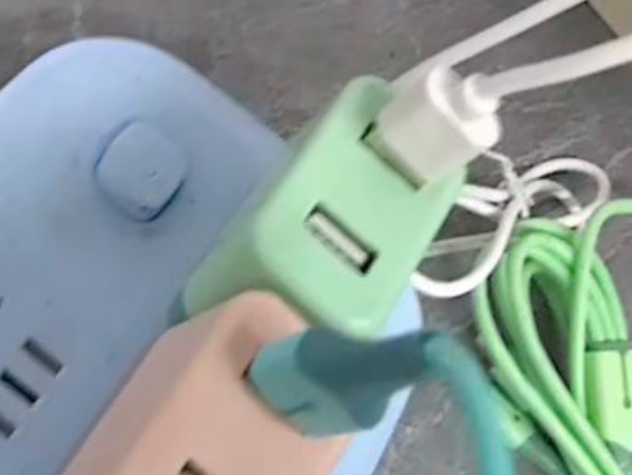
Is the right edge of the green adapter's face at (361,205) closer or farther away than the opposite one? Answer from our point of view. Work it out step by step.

Normal (right, down, forward): [0.38, -0.35, -0.86]
Result: farther away

